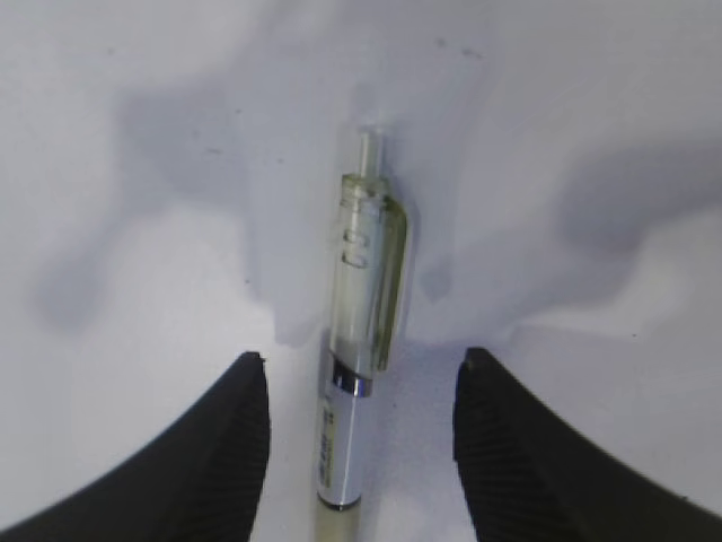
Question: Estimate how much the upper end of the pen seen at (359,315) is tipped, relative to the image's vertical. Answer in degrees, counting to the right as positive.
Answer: 7

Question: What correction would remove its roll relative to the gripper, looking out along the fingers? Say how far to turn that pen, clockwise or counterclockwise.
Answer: turn it 7° counterclockwise

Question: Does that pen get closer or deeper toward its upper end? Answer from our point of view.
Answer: closer

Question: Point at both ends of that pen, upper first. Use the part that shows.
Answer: (382,131) and (333,516)

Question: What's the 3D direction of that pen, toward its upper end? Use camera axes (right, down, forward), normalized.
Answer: [0.12, -0.95, -0.30]

